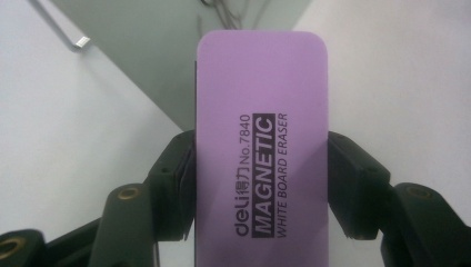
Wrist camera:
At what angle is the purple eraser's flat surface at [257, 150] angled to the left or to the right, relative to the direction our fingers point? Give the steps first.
Normal (right, down, forward): x=0.03, y=-0.08, z=-1.00
Fingers: x=0.00, y=-0.30, z=0.95
Result: 2 deg to the right.

